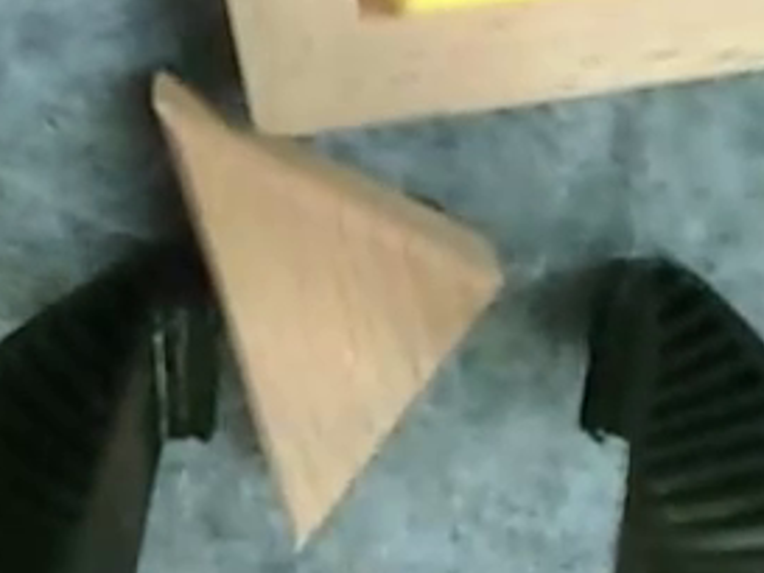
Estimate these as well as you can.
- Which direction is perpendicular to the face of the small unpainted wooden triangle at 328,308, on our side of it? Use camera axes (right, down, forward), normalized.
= x=0.07, y=0.51, z=-0.85
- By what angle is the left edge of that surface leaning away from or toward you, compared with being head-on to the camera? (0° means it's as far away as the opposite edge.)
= 2° toward me
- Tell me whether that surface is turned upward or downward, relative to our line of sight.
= Downward
